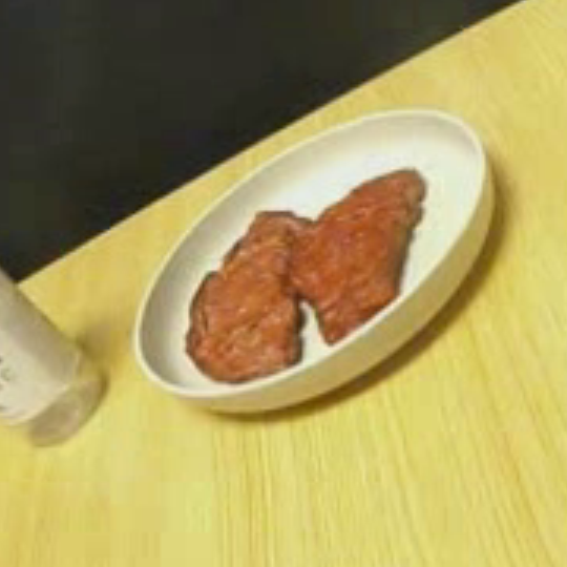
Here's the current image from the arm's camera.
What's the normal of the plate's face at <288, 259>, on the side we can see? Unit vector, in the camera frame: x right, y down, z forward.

[-0.56, -0.65, -0.52]

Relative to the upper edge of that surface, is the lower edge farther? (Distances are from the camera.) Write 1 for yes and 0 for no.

0

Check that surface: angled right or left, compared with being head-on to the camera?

Left.

